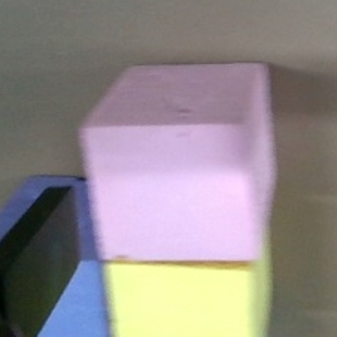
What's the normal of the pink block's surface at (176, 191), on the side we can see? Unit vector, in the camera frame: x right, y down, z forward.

x=-0.23, y=0.49, z=-0.84

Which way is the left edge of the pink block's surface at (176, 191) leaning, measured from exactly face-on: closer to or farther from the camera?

Farther.

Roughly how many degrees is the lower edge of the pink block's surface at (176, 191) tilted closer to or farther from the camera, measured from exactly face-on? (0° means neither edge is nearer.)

Farther by 32°.

